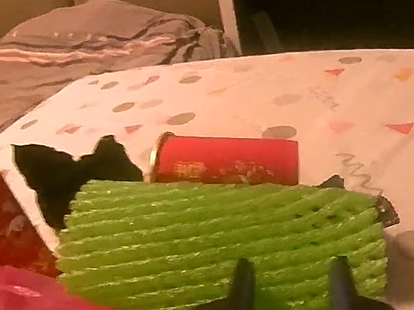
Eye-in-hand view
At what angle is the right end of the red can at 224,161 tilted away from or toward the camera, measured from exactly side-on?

0°

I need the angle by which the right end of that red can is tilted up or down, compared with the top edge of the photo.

down by 2°

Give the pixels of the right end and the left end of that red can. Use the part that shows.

299,164 and 149,158

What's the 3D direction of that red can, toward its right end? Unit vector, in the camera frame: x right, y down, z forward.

[1.00, 0.04, -0.04]

